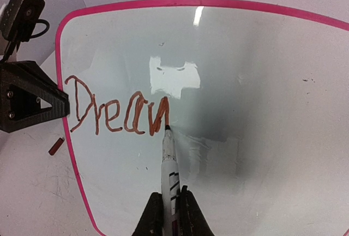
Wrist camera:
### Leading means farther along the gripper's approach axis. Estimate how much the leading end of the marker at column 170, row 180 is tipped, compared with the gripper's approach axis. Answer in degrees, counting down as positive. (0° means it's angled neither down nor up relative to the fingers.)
-1

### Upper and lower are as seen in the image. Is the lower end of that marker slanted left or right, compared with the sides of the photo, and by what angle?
right by 2°

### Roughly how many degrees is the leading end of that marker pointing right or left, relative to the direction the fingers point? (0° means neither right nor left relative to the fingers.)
left by 1°

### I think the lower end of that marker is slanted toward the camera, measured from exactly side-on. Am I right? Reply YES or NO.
YES

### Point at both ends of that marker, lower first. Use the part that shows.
column 171, row 235 and column 168, row 125

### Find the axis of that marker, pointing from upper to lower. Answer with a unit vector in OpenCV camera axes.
(0.04, 0.52, -0.86)

